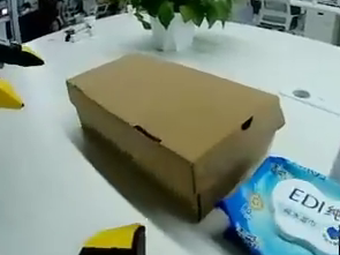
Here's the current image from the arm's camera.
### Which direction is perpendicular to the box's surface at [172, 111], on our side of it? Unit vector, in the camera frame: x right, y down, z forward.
(-0.11, -0.81, -0.57)

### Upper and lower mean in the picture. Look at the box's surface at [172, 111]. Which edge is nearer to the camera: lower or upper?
the lower edge

